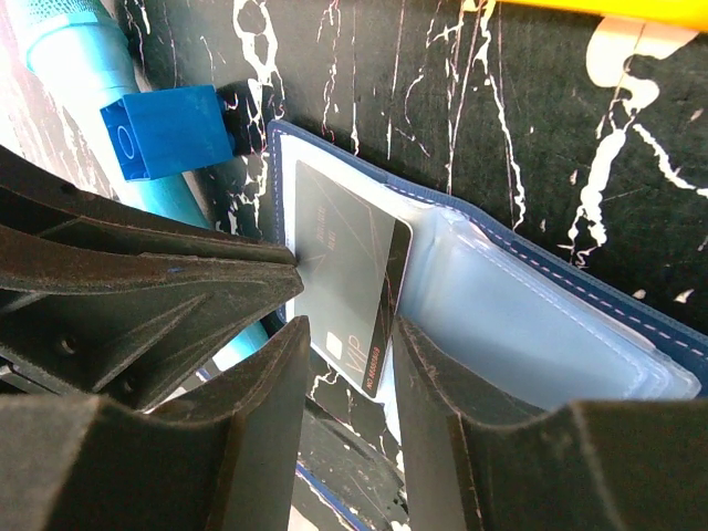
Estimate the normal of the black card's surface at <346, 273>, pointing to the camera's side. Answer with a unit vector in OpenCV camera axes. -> [-0.72, 0.37, -0.59]
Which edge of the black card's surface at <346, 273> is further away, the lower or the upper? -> The lower edge.
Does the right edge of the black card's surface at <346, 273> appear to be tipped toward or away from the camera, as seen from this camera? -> Toward the camera.
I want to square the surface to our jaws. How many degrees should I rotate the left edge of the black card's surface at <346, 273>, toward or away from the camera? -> Turn it 46 degrees toward the camera.
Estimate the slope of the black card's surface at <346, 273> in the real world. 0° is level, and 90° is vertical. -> 2 degrees.
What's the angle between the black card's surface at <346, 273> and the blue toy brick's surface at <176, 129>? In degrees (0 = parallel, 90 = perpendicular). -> 86 degrees.
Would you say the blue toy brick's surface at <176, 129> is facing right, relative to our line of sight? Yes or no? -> Yes.
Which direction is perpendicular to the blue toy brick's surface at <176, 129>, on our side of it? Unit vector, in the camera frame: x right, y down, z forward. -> [0.72, 0.10, -0.69]
